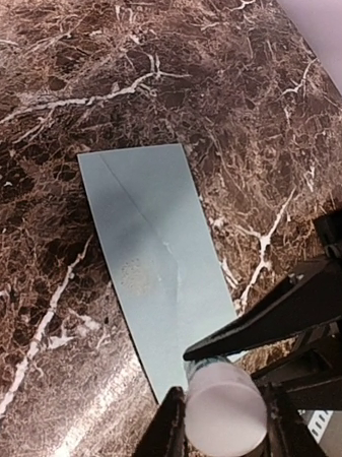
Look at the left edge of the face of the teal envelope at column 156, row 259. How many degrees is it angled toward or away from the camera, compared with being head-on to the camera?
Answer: 30° toward the camera
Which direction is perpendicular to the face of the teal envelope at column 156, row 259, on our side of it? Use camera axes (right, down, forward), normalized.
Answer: [0.53, -0.20, -0.82]
